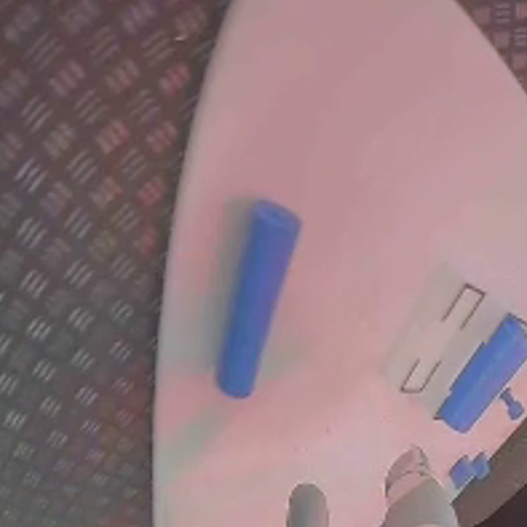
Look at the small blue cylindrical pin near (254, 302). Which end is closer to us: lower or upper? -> upper
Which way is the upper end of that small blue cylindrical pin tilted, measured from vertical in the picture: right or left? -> right
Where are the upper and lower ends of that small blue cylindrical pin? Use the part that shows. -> (281, 207) and (232, 396)
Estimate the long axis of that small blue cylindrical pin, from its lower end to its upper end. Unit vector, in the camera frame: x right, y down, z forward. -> x=0.28, y=-0.87, z=-0.40
